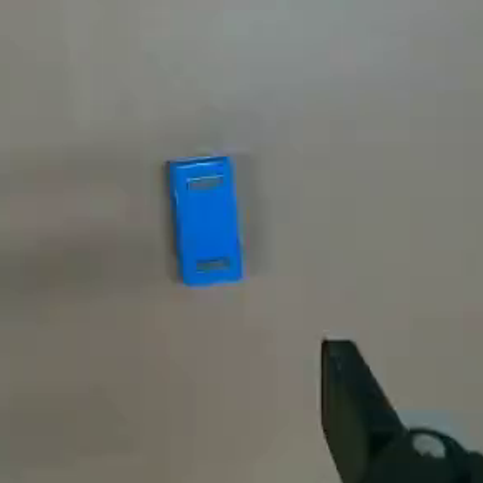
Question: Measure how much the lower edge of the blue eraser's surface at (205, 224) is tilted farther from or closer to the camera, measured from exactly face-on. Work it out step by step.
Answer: Normal (right, down, forward): [0.13, 0.23, -0.96]
Result: Farther from the camera by 12°.

